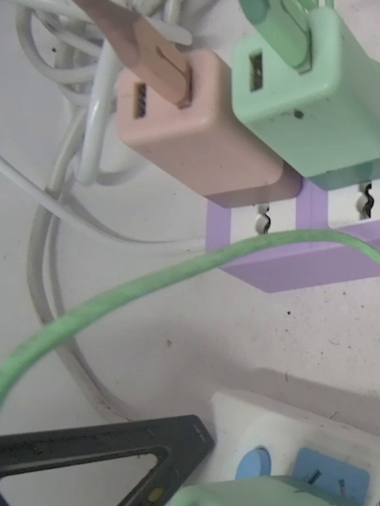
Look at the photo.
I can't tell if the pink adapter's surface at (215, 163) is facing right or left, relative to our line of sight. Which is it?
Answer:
Left
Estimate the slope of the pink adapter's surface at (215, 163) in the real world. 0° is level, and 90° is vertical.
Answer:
88°
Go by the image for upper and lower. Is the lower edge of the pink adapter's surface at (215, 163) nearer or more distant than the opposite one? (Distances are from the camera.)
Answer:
More distant
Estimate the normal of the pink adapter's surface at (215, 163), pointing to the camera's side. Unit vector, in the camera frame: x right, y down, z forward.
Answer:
x=-0.08, y=0.94, z=-0.34
